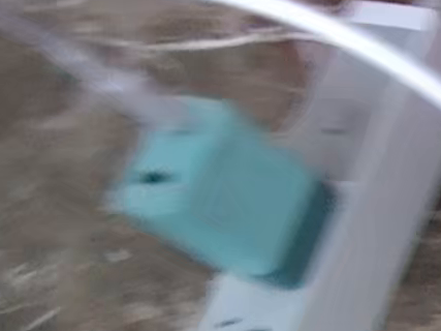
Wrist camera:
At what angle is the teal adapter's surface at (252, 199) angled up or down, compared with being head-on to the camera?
4° down
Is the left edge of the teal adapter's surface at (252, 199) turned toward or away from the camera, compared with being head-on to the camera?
Toward the camera
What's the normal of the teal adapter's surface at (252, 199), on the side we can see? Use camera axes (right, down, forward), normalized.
[0.55, 0.03, -0.83]
